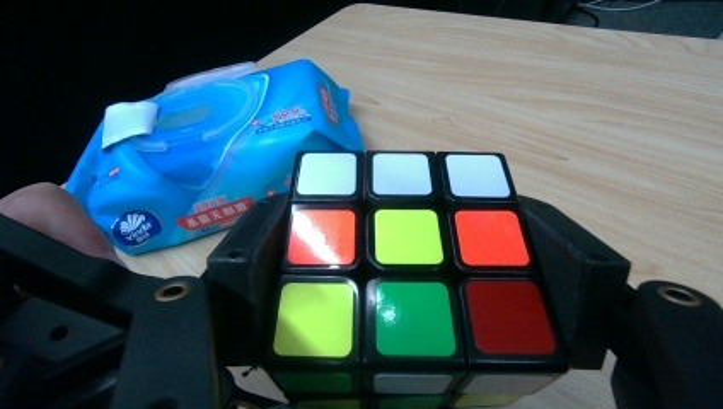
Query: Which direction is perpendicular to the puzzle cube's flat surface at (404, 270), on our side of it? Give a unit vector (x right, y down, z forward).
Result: x=0.00, y=-0.62, z=-0.79
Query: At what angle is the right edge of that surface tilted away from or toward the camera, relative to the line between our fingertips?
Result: 1 deg toward the camera
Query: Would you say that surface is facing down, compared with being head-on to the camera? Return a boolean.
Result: false
